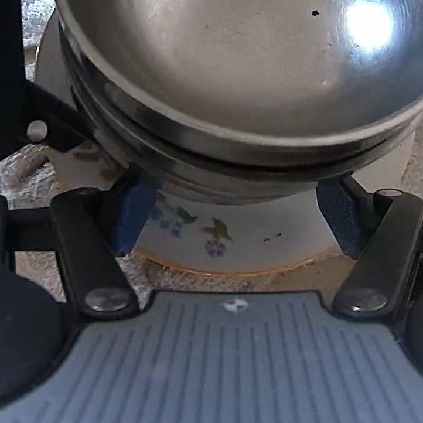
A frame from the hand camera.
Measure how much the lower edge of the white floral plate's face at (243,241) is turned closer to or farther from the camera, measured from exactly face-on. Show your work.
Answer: Normal (right, down, forward): (0.06, -0.11, -0.99)
Result: 2° closer to the camera
